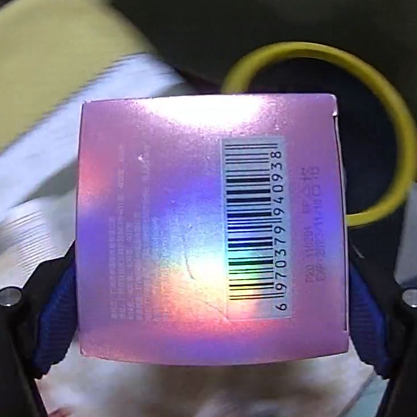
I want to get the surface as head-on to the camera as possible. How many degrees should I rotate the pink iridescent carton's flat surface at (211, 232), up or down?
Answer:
Turn it down by 2°.
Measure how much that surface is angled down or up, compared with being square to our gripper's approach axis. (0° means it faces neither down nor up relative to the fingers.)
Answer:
Up by 33°.
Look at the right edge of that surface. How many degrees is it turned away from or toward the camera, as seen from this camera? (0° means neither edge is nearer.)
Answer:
Toward by 1°.
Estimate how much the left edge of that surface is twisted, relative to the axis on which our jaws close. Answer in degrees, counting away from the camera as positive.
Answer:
2
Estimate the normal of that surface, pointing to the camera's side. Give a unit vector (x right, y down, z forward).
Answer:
x=-0.03, y=-0.10, z=-0.99
